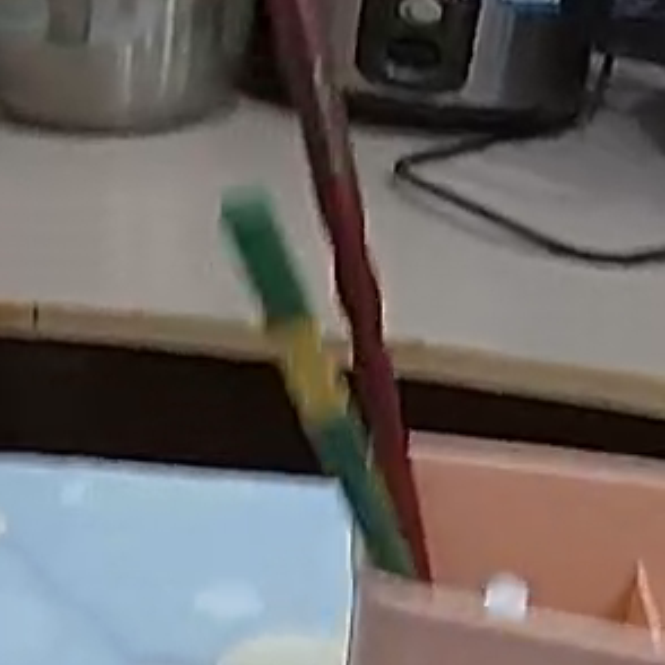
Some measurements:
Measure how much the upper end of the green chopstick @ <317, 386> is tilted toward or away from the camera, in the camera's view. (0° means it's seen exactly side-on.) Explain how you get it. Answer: Ends: upper <234, 194>; lower <398, 580>
Axis, lower to upper (right, down, forward): x=-0.33, y=-0.83, z=-0.45
Result: 29 degrees toward the camera
